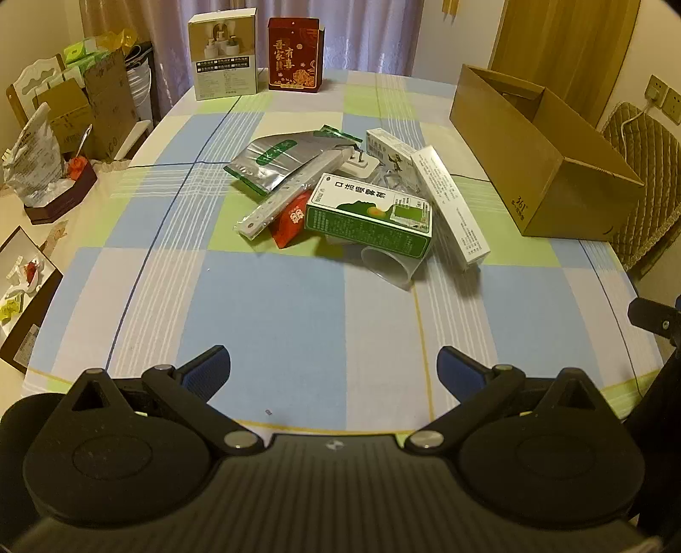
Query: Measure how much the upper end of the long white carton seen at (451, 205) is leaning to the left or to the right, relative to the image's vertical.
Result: To the left by 29 degrees
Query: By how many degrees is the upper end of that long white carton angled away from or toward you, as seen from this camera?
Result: Away from me by 17 degrees
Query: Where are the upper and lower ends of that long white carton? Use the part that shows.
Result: (419, 150) and (480, 262)
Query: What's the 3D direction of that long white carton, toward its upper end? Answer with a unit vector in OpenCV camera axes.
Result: (-0.37, -0.90, 0.23)
